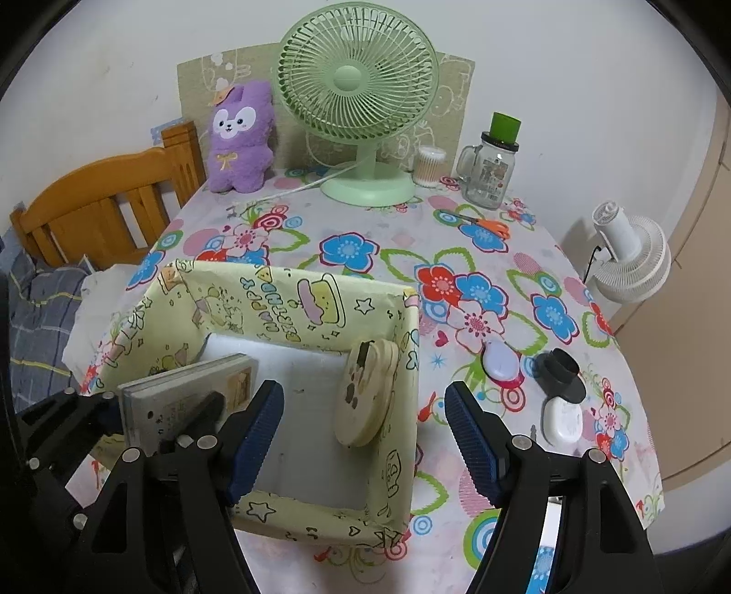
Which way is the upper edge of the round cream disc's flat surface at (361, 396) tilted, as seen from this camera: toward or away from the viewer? Away from the viewer
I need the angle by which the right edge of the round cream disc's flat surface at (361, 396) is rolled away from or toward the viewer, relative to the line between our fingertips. 63° toward the viewer
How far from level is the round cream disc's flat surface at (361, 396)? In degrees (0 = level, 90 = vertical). 67°
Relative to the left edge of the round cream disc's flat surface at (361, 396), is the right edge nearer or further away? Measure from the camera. Nearer
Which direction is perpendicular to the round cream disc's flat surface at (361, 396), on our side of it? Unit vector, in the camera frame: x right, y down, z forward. [-0.89, -0.31, -0.34]
